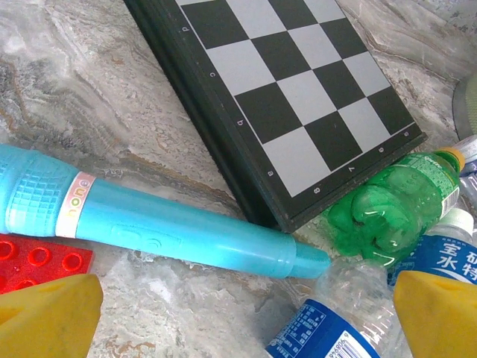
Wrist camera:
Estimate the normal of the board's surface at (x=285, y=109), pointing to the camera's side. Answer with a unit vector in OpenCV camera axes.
[0.35, -0.31, -0.89]
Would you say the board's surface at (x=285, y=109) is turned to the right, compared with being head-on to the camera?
yep
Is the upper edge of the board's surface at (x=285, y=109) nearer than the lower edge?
nope
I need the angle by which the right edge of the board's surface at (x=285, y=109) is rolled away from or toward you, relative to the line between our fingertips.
22° away
